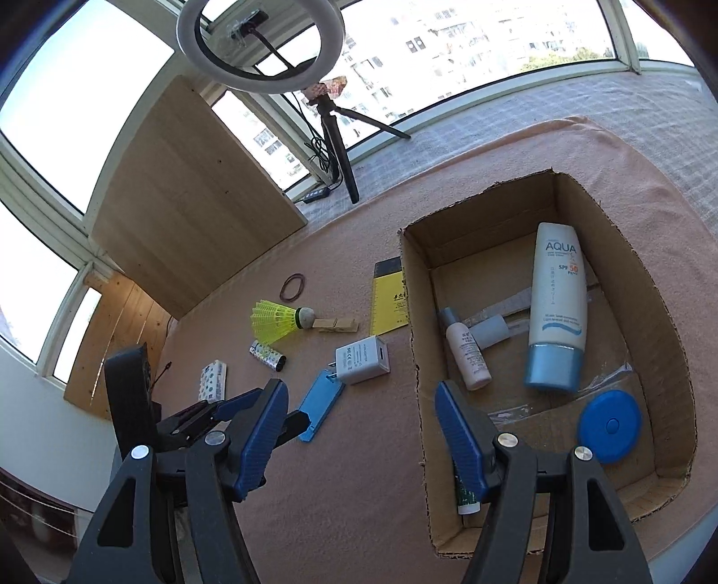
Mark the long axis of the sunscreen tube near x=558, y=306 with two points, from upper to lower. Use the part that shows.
x=556, y=222 and x=548, y=389
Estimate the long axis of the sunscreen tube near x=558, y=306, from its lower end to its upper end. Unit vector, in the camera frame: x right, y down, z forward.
(0.32, -0.88, 0.35)
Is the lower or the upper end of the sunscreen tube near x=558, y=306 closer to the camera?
the lower end
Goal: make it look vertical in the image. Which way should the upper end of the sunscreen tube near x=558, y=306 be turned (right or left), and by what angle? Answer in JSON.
{"turn": "left", "degrees": 3}
